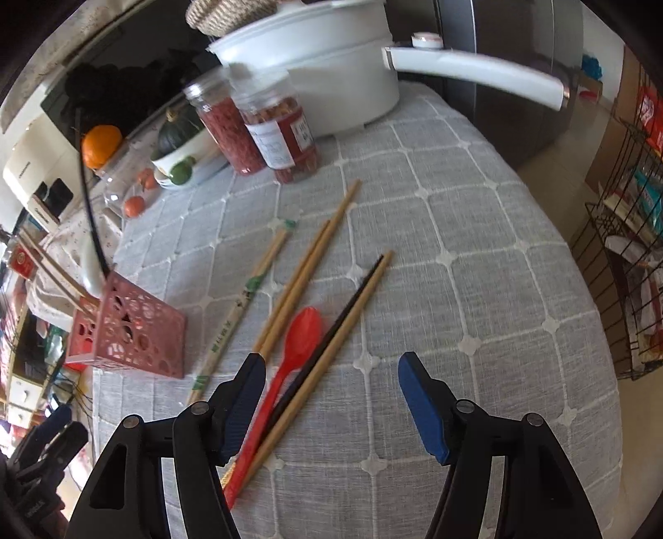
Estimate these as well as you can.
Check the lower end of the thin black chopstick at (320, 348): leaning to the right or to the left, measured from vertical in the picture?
Left.
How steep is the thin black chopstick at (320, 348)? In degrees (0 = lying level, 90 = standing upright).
3 deg.
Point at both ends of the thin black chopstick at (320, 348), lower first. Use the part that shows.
(256, 440) and (382, 255)
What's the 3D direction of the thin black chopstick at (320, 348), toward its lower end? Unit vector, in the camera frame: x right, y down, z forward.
(-0.55, 0.77, -0.32)
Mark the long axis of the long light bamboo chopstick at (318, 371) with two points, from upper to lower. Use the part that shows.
(392, 251) and (239, 485)
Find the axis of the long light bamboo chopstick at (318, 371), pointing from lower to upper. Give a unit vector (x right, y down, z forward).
(0.54, -0.78, 0.31)
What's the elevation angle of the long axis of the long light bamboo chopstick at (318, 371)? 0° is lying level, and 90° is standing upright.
2 deg.
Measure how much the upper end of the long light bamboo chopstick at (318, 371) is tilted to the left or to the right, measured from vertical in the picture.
Right by 33 deg.
